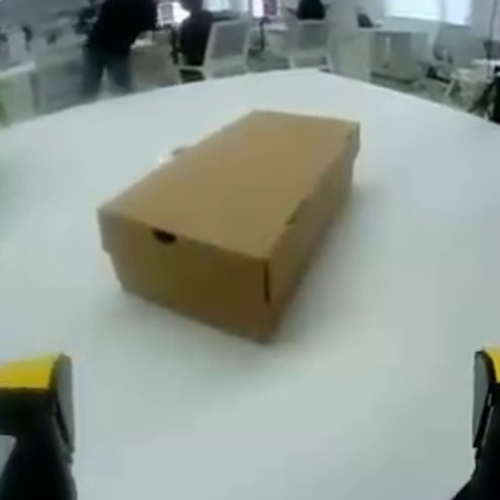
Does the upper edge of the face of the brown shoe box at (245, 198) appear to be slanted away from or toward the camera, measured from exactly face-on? away
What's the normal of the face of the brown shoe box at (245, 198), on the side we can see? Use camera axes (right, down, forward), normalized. x=-0.04, y=-0.79, z=-0.61
